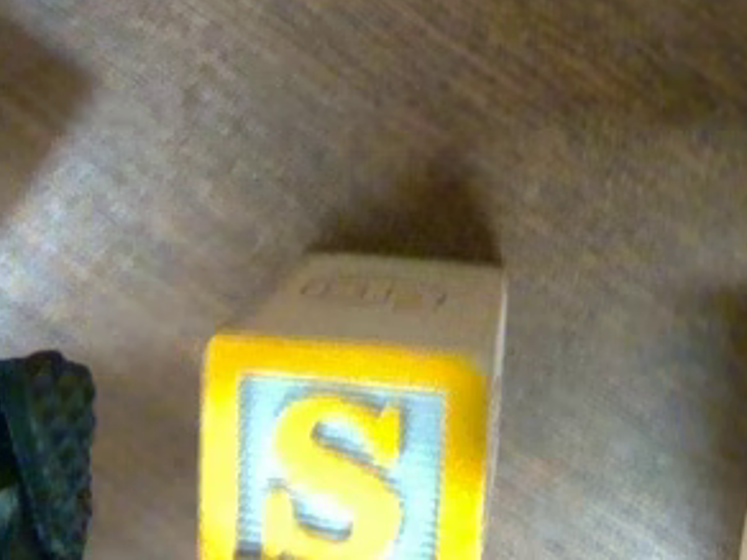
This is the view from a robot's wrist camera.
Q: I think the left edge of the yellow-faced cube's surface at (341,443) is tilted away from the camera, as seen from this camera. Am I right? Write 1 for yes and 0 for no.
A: 1
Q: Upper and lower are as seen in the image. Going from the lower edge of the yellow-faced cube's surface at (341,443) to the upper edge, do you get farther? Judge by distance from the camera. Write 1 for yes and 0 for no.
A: 0
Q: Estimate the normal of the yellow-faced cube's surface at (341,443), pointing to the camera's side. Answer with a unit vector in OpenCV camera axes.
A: [-0.22, 0.32, -0.92]
